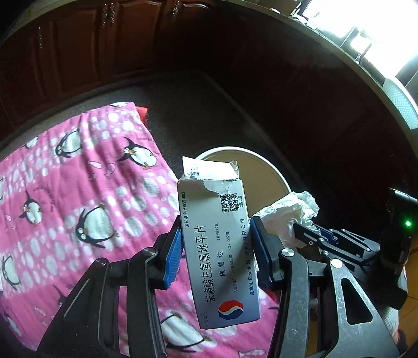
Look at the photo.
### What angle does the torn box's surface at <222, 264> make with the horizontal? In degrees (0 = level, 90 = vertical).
11°.

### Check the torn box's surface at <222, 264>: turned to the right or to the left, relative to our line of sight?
To the right.

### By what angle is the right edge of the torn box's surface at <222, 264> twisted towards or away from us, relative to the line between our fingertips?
9° away from us.

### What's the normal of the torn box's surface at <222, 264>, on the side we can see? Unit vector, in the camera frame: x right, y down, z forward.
[0.12, -0.33, -0.94]

